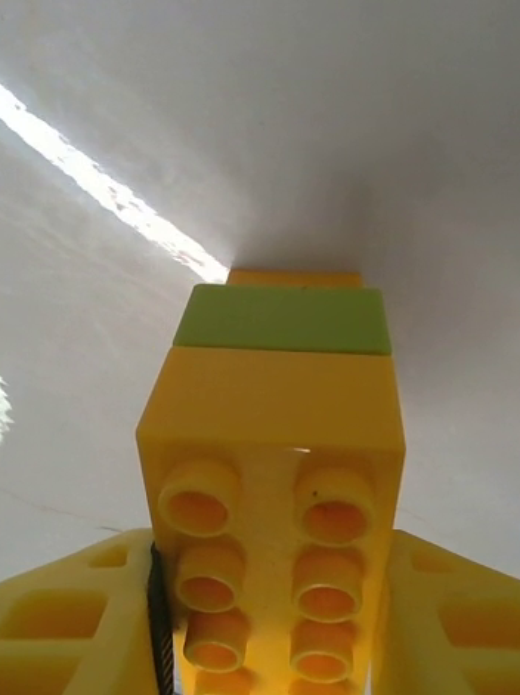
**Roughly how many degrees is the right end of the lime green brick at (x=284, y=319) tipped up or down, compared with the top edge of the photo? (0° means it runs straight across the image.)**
down by 4°

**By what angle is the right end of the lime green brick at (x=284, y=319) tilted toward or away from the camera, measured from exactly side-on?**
toward by 6°

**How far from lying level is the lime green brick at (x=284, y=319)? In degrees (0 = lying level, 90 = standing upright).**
3°

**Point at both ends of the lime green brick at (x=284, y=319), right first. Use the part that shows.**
(x=392, y=326) and (x=176, y=312)

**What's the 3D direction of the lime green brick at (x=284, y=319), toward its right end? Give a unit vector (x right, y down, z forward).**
x=0.99, y=0.07, z=-0.14

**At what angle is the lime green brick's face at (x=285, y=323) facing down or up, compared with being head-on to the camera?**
up by 60°

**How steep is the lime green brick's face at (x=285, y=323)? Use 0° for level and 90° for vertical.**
89°

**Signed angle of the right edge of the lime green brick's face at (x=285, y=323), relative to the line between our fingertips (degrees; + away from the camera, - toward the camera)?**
-1

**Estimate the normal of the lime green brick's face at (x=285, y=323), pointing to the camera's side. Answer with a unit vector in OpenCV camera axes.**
x=-0.01, y=-0.84, z=-0.54

